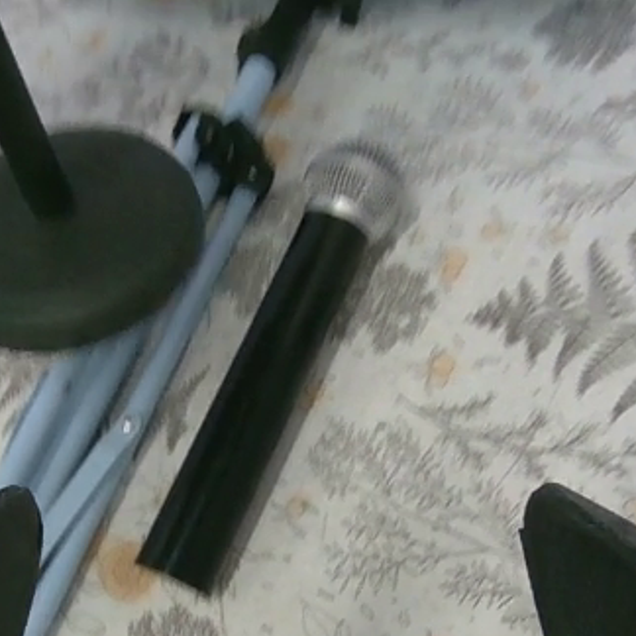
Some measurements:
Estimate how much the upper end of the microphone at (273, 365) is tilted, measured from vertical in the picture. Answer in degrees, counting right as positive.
25

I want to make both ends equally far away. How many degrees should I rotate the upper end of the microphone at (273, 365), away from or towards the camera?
turn it 21 degrees towards the camera

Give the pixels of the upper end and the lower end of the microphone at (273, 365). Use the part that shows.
(377, 148) and (172, 579)

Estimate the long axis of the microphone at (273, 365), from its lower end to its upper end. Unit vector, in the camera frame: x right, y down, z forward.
x=0.39, y=-0.83, z=0.40

